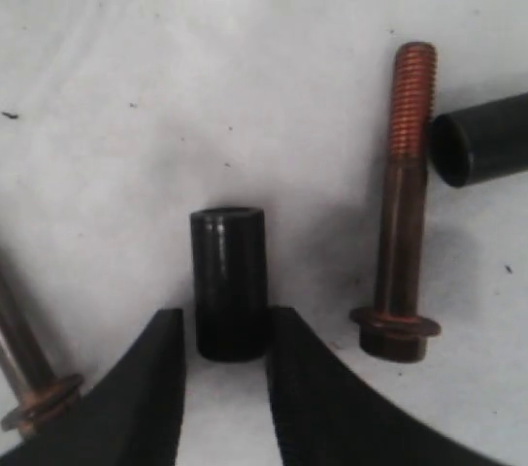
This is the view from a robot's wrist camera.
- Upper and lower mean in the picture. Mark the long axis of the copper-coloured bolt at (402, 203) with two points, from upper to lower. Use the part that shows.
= (415, 42) and (390, 360)
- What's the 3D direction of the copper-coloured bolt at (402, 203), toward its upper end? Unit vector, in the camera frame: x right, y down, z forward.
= x=0.06, y=-0.99, z=-0.09
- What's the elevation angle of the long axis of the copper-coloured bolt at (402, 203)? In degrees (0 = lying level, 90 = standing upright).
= 2 degrees
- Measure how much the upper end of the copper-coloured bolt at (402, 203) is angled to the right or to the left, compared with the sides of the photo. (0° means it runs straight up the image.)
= to the right by 4 degrees
